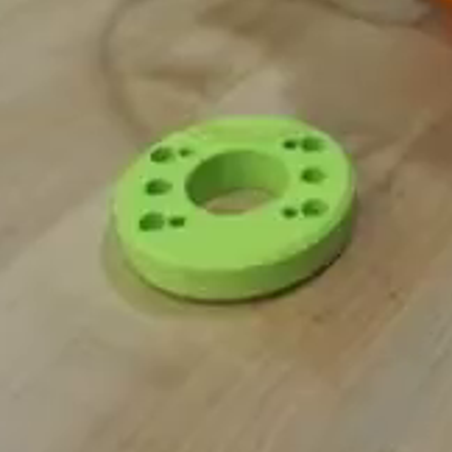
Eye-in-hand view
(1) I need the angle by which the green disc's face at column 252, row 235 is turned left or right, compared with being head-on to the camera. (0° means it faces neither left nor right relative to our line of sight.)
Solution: 8 deg left.
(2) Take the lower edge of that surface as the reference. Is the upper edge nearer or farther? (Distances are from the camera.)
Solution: Farther.
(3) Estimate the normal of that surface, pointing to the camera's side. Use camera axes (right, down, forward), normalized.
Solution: (-0.11, -0.72, -0.68)
